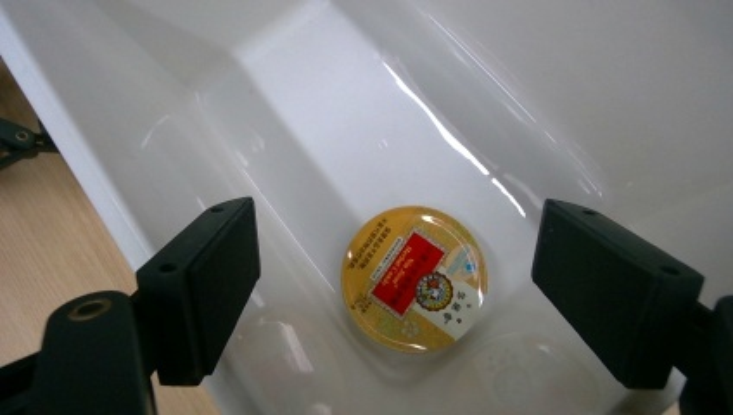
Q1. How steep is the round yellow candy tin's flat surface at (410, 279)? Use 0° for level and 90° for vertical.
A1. 2°.

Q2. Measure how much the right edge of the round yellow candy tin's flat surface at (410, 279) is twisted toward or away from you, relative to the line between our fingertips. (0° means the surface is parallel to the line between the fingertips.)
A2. Toward by 5°.

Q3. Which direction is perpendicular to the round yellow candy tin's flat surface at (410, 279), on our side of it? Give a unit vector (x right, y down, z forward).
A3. [-0.08, -0.15, -0.99]

